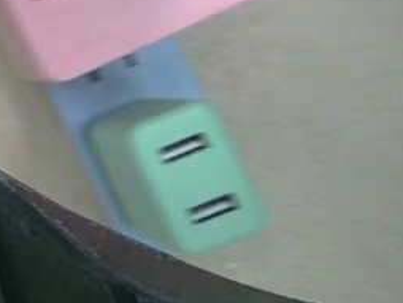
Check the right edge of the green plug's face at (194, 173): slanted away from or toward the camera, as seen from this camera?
away
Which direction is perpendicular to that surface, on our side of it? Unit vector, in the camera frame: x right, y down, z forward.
(0.40, 0.08, -0.91)
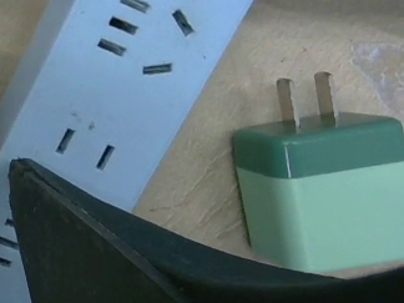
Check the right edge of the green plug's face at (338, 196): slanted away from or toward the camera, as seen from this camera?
away
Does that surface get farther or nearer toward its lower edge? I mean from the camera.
farther
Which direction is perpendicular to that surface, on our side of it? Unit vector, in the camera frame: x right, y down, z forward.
(0.47, 0.15, -0.87)
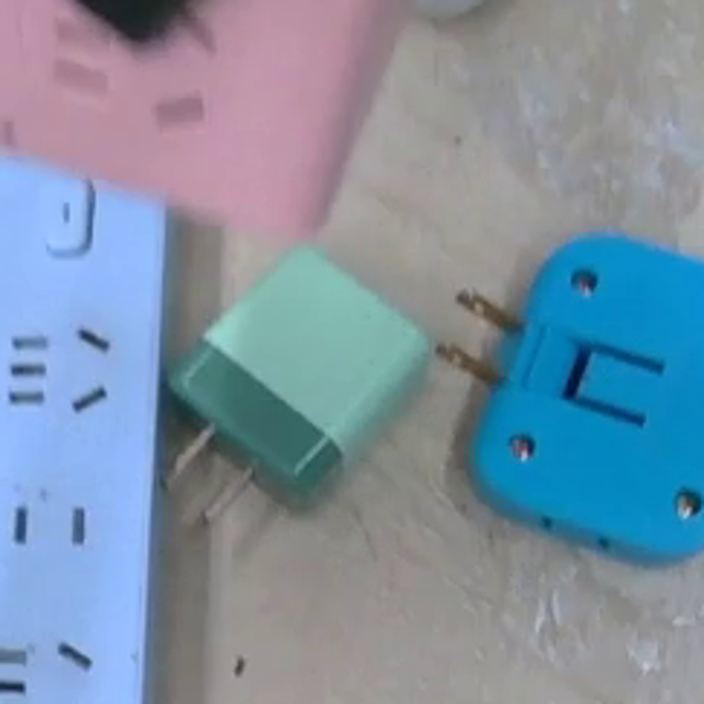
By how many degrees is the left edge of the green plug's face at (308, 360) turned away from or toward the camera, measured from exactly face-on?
1° toward
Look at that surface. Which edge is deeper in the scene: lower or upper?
upper
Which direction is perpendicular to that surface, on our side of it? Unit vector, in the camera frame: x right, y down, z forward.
(0.06, -0.38, -0.92)
